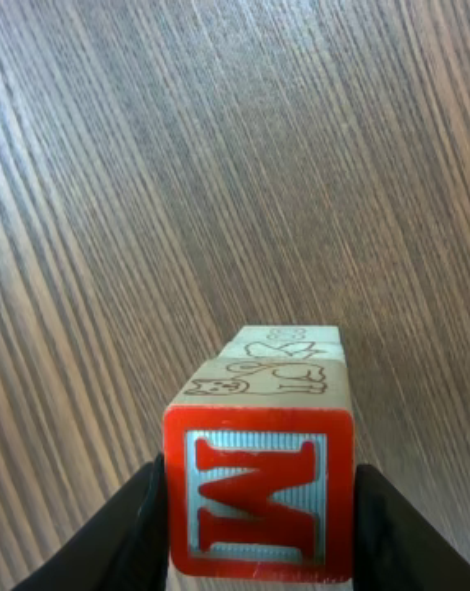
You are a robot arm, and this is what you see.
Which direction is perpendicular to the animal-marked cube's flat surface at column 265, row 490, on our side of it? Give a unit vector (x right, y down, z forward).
[-0.13, 0.14, -0.98]
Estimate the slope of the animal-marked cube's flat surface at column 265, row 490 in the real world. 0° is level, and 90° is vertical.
2°
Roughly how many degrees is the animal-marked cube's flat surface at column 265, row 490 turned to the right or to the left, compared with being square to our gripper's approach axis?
left by 4°
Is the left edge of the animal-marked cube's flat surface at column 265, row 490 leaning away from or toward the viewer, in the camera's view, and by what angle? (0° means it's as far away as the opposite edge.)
away by 5°
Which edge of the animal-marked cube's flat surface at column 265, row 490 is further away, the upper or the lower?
lower
